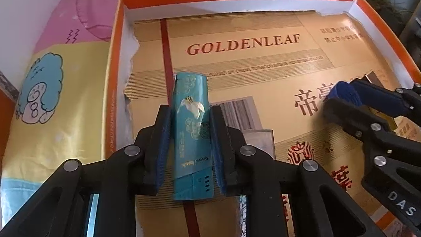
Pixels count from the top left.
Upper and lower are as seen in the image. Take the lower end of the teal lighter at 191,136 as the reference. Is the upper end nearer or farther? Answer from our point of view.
Farther.
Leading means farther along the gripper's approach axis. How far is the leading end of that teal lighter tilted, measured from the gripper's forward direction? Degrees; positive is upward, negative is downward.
38
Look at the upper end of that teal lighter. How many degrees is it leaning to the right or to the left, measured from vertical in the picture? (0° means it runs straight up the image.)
2 deg left.
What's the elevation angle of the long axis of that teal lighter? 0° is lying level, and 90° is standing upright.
4 deg.
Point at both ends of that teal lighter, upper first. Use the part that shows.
189,72 and 194,200
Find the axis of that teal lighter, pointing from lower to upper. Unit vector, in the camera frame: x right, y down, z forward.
x=-0.08, y=-0.94, z=0.33
